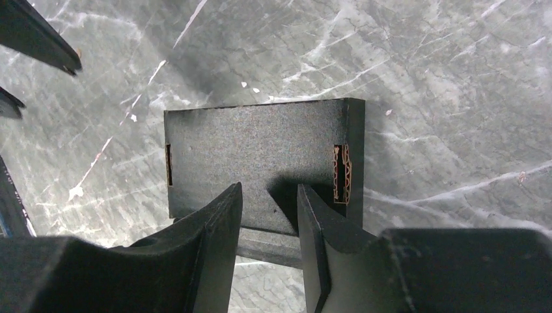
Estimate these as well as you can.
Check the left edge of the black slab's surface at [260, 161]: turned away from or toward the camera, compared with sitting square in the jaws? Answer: Away.
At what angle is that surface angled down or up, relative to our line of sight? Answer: 5 degrees down.
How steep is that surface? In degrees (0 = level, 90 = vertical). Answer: 3 degrees.
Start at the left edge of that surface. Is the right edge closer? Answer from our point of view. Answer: Yes.
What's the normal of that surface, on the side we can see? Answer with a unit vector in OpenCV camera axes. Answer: (-0.49, 0.06, -0.87)
